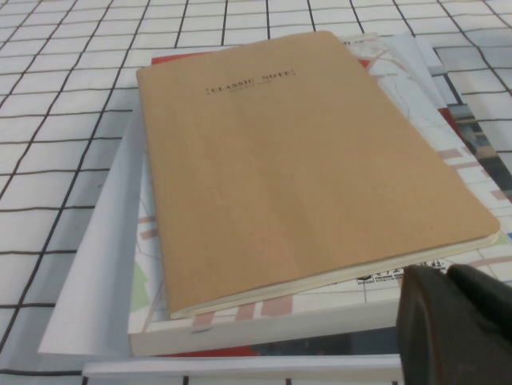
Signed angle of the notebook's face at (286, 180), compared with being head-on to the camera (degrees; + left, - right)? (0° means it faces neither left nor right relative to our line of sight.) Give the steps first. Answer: Normal (right, down, forward): (-0.12, -0.73, -0.67)
Result: 7
